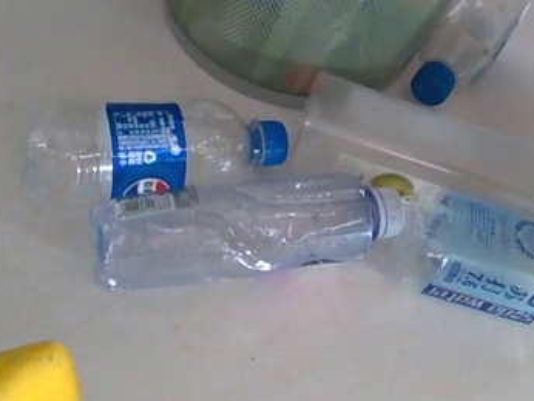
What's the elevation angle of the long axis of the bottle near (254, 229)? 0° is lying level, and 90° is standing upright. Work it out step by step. Ends: right (405, 212); left (94, 247)
Axis, left to right (right, down, forward): x=0.95, y=-0.09, z=0.30
Up: x=0.17, y=-0.48, z=-0.86
Result: 3°.
